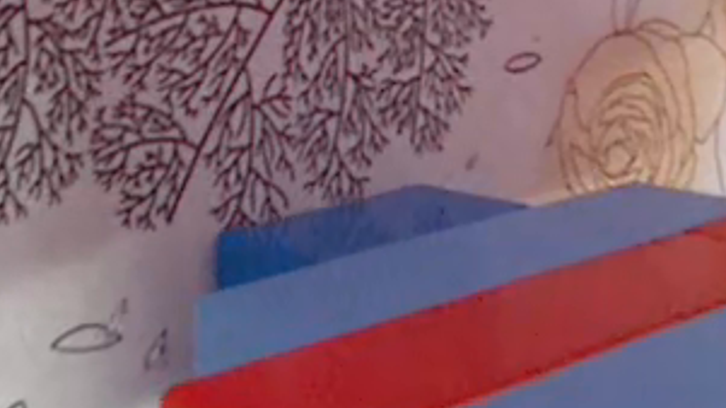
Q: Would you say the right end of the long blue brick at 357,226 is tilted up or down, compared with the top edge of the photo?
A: Up.
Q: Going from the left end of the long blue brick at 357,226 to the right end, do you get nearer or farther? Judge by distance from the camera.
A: Farther.
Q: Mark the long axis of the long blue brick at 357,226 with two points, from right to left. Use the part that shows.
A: 504,189 and 210,264
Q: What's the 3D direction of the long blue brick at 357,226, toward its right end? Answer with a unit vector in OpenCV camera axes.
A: [0.82, -0.19, 0.53]
